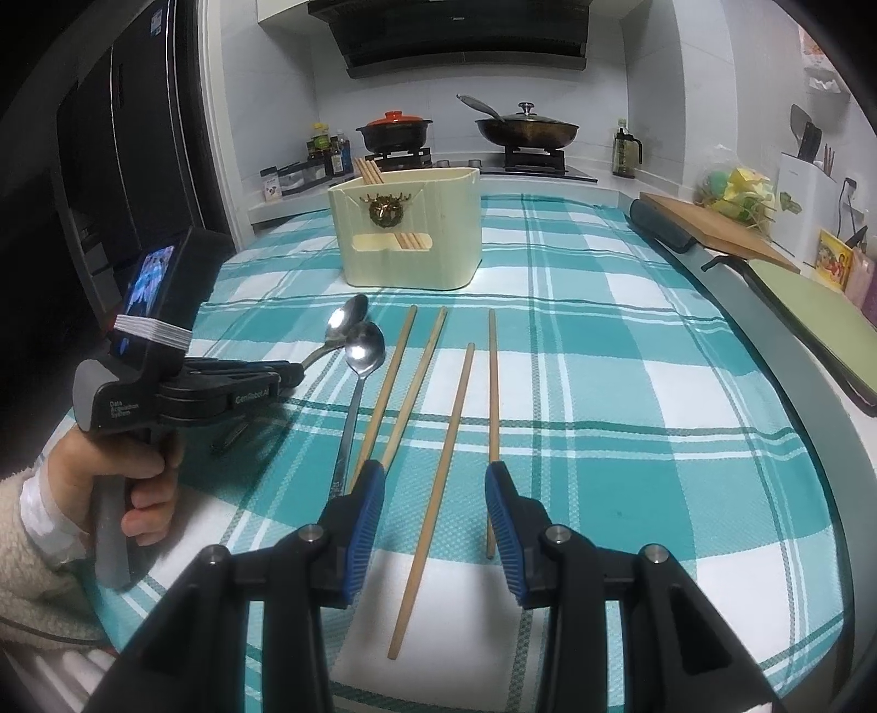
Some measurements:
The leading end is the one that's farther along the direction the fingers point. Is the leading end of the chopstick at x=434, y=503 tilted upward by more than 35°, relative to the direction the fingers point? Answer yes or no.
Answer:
no
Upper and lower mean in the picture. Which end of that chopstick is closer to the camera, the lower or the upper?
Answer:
lower
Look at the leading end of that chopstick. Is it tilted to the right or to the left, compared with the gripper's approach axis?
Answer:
right
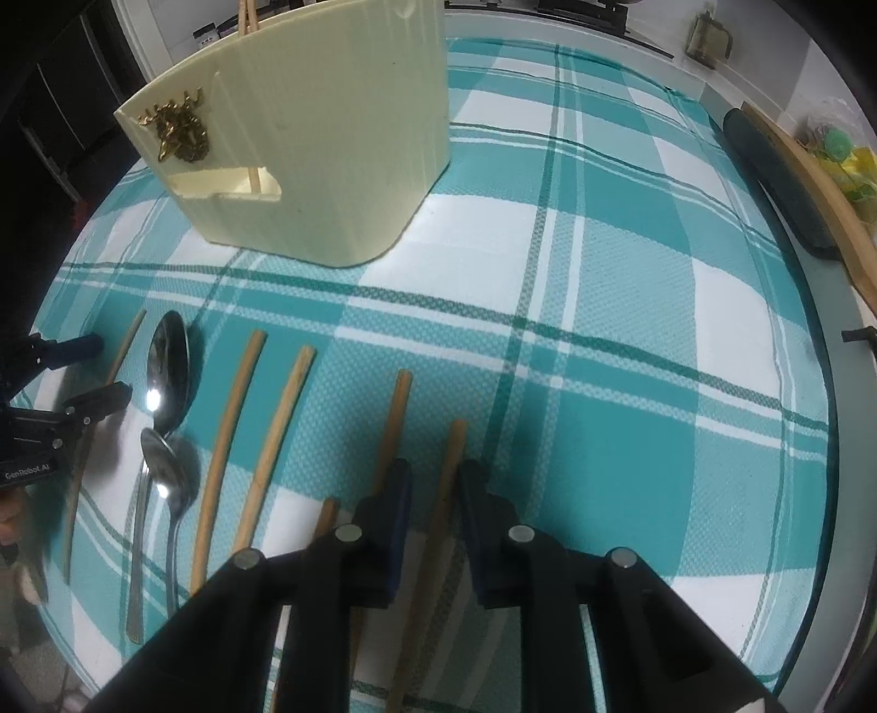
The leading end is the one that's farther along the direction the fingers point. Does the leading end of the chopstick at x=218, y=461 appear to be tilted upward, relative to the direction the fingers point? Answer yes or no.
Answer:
yes
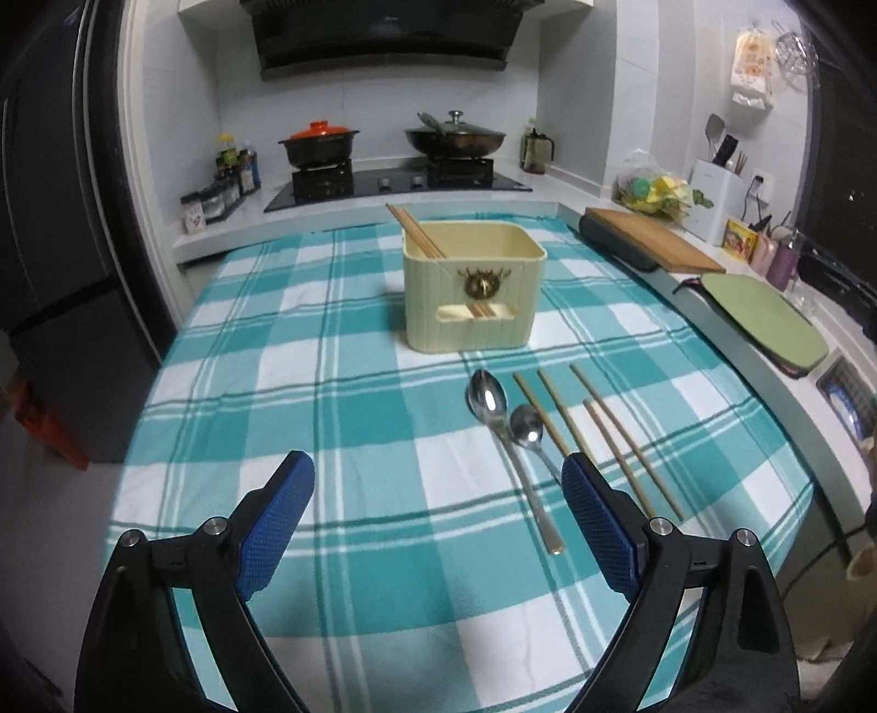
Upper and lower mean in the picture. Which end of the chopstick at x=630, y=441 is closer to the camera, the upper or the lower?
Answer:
lower
